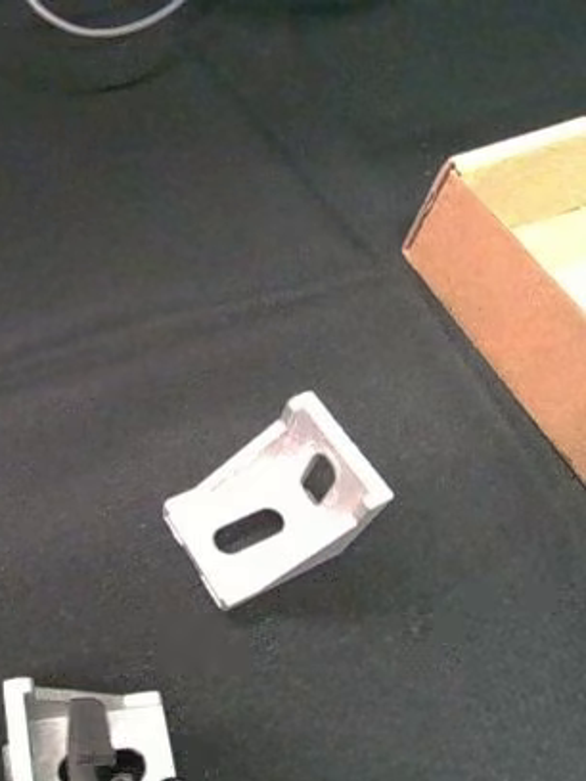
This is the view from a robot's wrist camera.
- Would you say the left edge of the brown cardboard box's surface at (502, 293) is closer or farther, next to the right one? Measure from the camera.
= farther
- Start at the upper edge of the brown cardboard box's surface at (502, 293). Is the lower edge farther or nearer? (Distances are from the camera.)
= farther
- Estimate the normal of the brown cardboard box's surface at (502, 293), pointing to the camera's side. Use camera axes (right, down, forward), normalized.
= x=-0.86, y=0.28, z=-0.43
